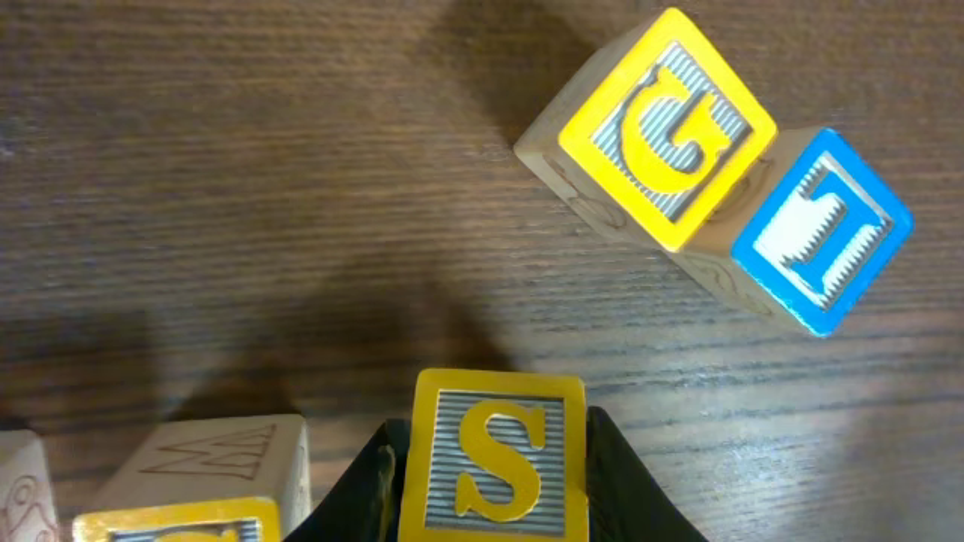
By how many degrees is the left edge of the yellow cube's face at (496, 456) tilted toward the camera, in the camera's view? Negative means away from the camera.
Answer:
3
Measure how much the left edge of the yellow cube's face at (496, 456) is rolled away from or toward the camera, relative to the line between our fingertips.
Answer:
Toward the camera by 1 deg.
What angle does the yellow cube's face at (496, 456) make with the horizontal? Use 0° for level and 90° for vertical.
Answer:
35 deg.
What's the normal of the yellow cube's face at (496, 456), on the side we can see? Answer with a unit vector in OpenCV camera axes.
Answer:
[0.02, -0.41, -0.91]
